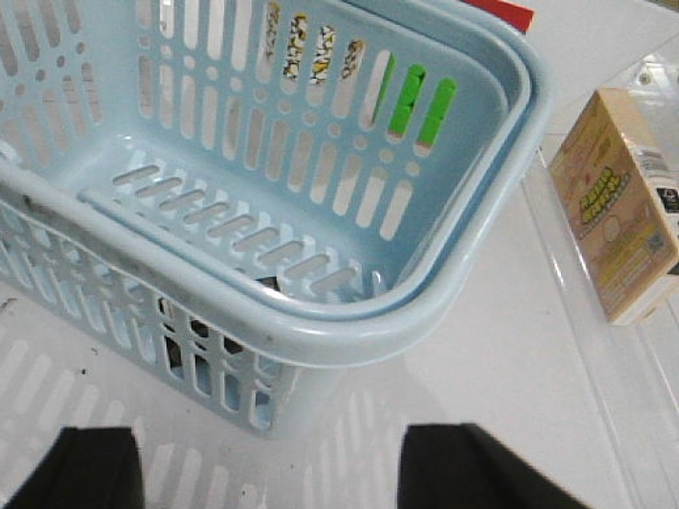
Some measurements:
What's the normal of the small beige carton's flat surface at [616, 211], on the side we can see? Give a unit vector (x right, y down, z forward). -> (-0.98, -0.04, -0.22)
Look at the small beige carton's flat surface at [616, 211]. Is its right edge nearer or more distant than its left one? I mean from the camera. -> Nearer.
